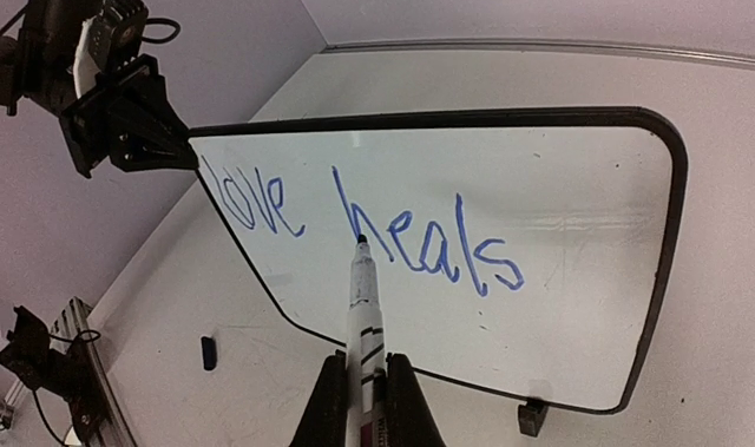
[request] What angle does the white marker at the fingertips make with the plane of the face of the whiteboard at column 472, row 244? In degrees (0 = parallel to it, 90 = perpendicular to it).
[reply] 56 deg
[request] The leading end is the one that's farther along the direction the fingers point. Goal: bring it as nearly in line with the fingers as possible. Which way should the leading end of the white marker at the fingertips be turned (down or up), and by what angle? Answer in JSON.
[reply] {"turn": "none", "degrees": 0}
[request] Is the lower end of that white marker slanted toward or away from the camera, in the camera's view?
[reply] toward
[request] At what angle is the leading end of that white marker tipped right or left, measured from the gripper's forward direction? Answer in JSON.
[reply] {"direction": "left", "degrees": 1}
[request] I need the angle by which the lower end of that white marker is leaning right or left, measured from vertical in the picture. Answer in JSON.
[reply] {"direction": "right", "degrees": 1}
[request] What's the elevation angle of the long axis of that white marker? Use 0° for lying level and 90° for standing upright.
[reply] 14 deg
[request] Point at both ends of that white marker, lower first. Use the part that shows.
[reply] column 367, row 446 and column 363, row 235
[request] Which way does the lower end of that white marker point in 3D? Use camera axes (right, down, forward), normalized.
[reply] (0.04, 0.57, -0.82)
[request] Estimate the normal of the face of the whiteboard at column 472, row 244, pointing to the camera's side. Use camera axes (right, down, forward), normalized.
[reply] (-0.50, 0.62, -0.61)
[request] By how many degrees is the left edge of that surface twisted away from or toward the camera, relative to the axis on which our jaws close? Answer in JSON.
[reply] {"direction": "away", "degrees": 31}
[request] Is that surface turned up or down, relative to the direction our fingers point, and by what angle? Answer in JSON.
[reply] {"direction": "down", "degrees": 11}
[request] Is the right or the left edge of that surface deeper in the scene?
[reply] left
